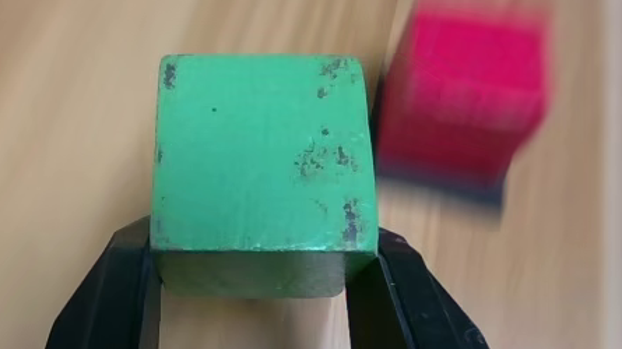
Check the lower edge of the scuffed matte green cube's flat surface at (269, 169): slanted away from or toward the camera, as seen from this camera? toward the camera
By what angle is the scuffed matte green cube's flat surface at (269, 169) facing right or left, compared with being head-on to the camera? 5 degrees right
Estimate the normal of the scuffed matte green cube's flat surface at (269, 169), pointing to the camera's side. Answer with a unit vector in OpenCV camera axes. (0.15, -0.39, -0.91)
